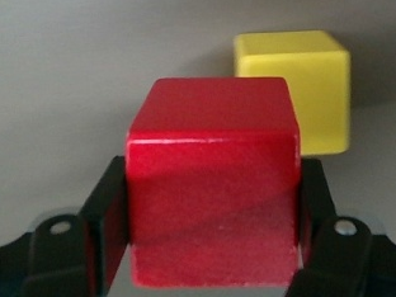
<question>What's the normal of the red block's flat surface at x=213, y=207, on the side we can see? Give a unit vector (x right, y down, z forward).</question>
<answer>(-0.08, 0.41, -0.91)</answer>
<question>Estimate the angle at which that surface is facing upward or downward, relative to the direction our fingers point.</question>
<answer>Down by 2°.</answer>
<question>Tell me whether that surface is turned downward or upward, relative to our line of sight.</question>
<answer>Down.</answer>
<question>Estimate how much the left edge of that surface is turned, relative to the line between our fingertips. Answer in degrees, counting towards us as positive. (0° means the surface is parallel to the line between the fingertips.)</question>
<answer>0</answer>
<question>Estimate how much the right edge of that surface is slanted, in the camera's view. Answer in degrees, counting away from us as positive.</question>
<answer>-3</answer>
